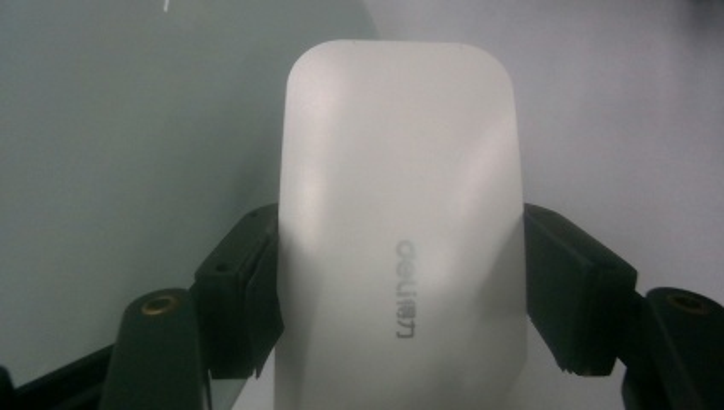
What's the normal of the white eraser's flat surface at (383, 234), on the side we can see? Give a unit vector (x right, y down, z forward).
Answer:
(-0.01, -0.16, -0.99)
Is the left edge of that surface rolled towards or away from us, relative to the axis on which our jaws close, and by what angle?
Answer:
0 degrees
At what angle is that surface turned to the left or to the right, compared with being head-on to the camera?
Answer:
to the right by 3 degrees
